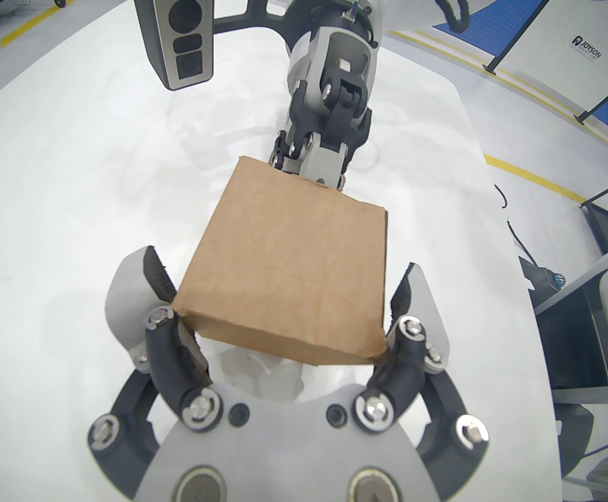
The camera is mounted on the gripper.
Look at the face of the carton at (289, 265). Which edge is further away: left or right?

The right edge

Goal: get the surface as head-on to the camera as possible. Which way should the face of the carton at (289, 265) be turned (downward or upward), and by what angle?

Turn it downward by 24°

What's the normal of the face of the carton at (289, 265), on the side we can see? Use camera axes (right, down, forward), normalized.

x=0.26, y=-0.45, z=-0.85

